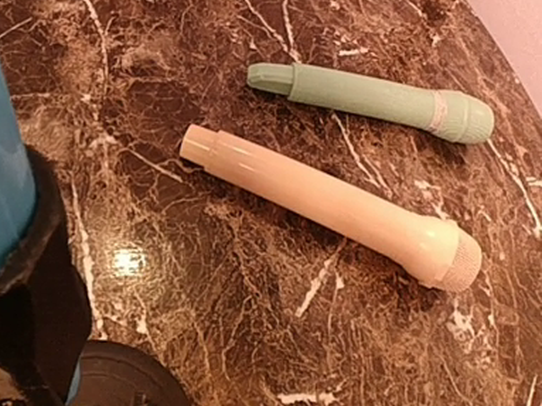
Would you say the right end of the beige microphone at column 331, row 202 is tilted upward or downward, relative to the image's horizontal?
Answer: Downward.
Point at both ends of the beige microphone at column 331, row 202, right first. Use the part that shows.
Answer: column 477, row 274 and column 184, row 136
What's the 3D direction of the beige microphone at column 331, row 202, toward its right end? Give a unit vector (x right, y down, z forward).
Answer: (0.91, 0.41, 0.04)
